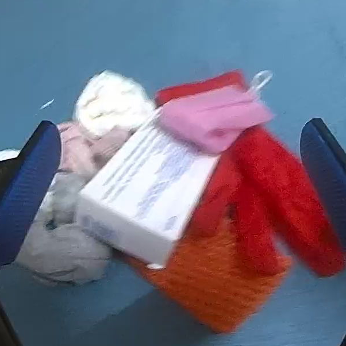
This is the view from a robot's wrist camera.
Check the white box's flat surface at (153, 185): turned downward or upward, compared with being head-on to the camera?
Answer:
Upward
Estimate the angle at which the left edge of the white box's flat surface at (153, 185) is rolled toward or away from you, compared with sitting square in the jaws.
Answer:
Toward me by 12 degrees
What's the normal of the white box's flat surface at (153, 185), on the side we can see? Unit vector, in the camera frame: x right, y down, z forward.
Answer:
(0.20, -0.69, -0.70)
